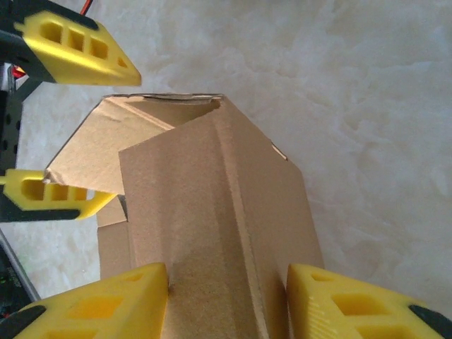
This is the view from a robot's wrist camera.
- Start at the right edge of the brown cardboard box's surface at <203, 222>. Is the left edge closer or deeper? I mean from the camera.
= deeper
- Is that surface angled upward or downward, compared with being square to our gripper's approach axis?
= upward
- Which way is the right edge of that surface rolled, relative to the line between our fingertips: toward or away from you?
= toward me
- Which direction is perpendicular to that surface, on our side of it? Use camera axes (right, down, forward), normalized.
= (-0.50, -0.08, -0.86)
